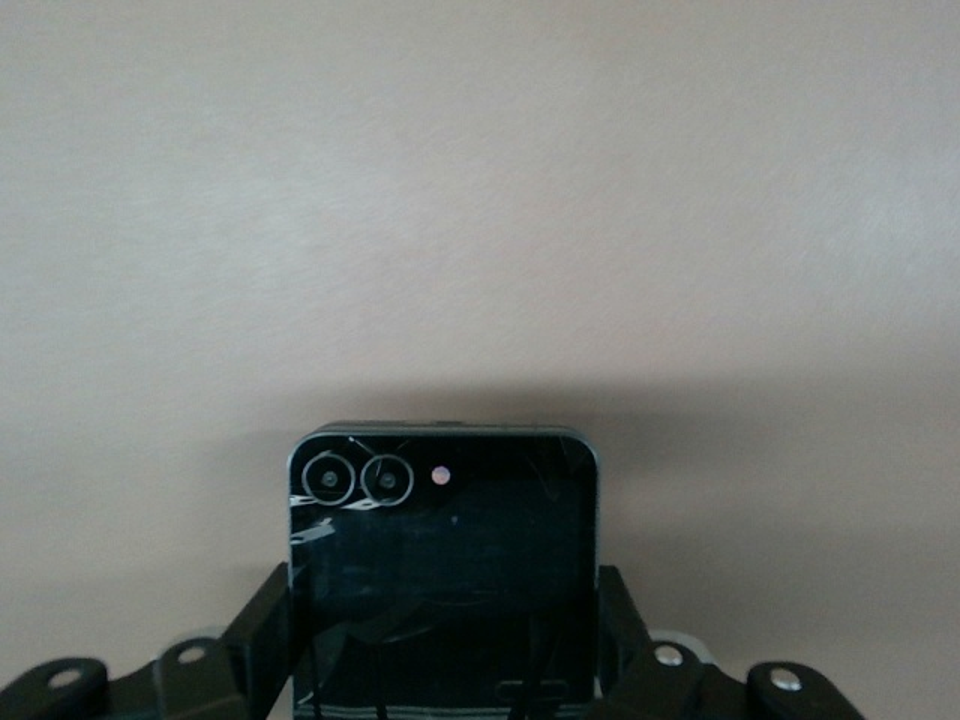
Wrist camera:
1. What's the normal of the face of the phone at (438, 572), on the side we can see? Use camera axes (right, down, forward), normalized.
x=0.02, y=0.01, z=-1.00
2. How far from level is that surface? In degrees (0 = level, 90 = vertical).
4°
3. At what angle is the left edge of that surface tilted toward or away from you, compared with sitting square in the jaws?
toward by 2°
